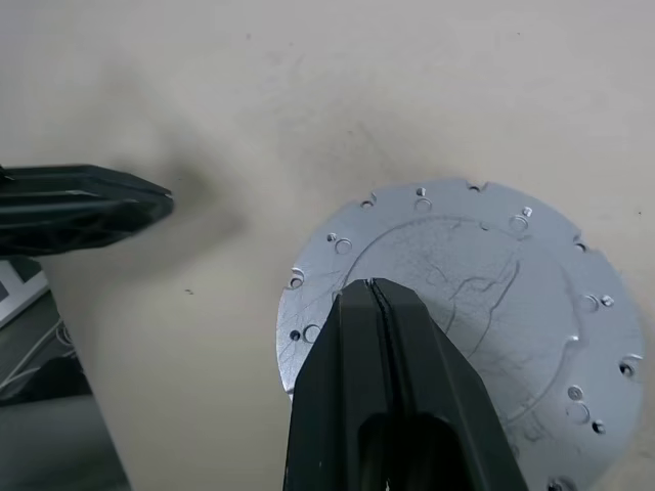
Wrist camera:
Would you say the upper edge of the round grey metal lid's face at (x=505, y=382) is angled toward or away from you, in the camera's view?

Away

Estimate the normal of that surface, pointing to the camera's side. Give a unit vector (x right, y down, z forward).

(-0.20, -0.49, -0.85)

